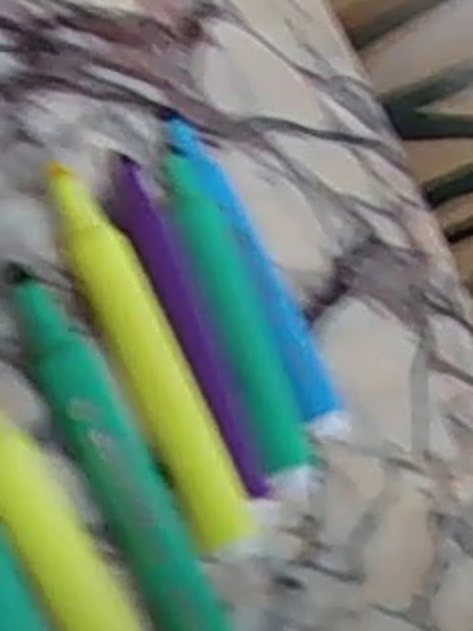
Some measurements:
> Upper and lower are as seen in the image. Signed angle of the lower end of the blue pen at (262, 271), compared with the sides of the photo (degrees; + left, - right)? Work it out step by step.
Ends: lower (337, 435); upper (184, 111)
Result: -25
